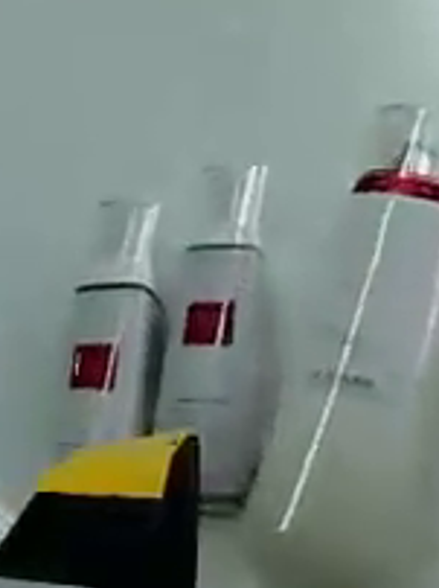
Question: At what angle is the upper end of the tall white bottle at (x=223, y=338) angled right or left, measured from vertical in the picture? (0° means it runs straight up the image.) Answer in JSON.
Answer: {"direction": "none", "degrees": 0}

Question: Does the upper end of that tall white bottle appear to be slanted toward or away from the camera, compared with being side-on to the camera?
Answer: Away.

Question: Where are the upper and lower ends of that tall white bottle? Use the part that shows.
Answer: (x=228, y=165) and (x=225, y=511)

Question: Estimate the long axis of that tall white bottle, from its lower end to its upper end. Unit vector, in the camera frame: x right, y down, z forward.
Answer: x=0.03, y=-0.87, z=0.50

